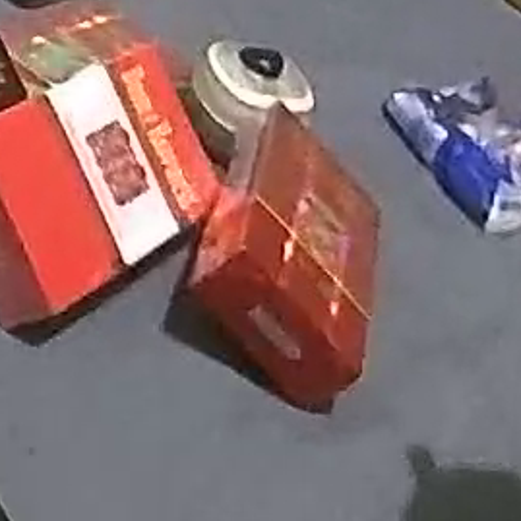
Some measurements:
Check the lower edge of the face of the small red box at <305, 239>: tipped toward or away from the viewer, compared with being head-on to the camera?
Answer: Toward the viewer
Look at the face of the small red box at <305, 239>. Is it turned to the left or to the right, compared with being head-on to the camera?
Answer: To the right
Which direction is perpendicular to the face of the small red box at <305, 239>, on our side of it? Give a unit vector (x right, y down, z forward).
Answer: (0.69, -0.51, -0.51)
